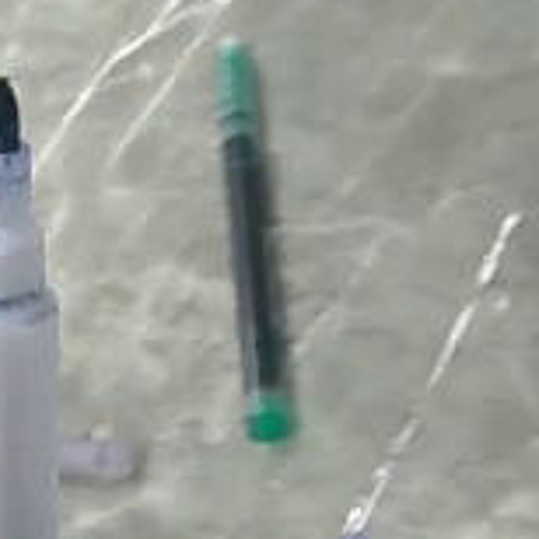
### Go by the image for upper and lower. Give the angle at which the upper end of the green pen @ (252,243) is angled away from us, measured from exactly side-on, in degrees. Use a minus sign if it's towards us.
29

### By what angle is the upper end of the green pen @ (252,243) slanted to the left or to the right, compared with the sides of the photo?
6° left

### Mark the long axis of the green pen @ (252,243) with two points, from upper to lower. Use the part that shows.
(231,39) and (273,442)

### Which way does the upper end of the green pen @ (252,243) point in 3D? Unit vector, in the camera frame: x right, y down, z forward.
x=-0.10, y=-0.88, z=0.47

